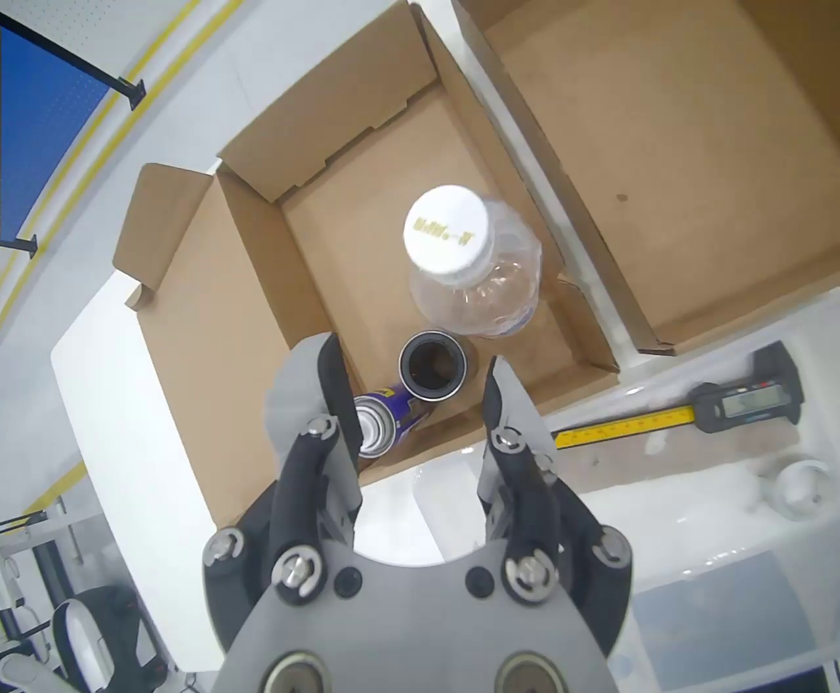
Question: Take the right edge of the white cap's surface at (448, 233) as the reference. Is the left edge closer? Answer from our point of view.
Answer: nope

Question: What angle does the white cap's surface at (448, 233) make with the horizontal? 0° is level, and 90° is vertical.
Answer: 1 degree

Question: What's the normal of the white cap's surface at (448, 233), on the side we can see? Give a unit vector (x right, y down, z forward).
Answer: [-0.28, 0.01, -0.96]

